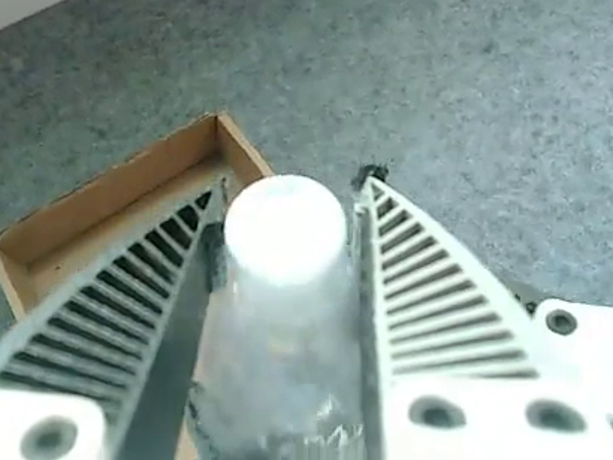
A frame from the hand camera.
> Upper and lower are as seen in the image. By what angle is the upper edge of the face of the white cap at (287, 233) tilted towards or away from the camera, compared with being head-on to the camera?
36° away from the camera.
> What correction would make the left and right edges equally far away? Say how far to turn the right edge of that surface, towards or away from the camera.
Turn it 4° away from the camera.
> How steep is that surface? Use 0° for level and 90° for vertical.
14°.
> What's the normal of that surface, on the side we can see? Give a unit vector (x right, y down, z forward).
[-0.04, -0.59, -0.80]
